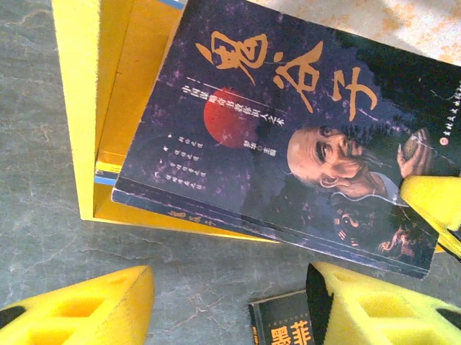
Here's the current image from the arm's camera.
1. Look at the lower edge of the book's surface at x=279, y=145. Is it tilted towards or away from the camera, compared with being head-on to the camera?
towards the camera
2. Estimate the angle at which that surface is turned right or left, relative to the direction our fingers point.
right by 13°
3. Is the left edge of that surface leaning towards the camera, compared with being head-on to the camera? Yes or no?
yes
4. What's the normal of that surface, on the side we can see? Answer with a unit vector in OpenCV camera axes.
(0.17, -0.13, -0.98)
